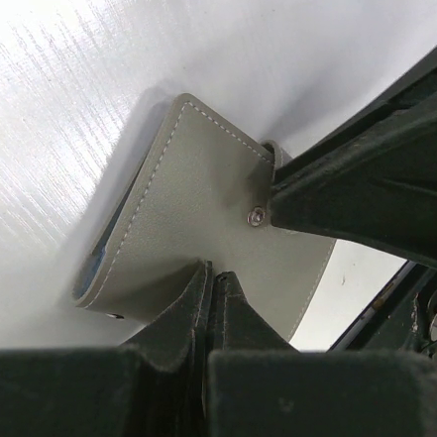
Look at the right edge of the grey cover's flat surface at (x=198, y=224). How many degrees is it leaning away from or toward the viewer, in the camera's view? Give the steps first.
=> Normal (right, down, forward): (0.54, 0.22, -0.81)
Result: away from the viewer by 31 degrees
